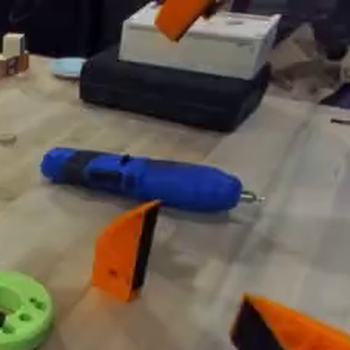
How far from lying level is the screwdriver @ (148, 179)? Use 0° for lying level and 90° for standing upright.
1°

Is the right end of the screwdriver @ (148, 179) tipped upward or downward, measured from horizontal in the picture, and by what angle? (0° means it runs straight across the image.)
10° down

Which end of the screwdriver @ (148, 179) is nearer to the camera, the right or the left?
right

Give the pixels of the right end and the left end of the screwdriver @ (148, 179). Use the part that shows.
(264, 200) and (42, 160)

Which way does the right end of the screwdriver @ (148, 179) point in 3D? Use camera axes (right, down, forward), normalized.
[0.97, 0.20, -0.14]

